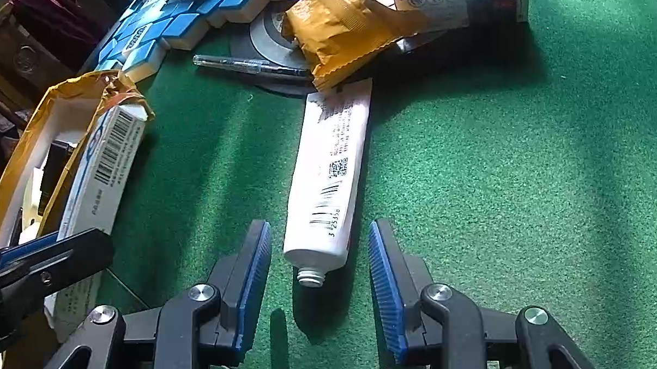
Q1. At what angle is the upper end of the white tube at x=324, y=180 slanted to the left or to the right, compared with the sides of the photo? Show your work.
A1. Ends: upper x=338, y=74; lower x=309, y=287
Result: Right by 8°

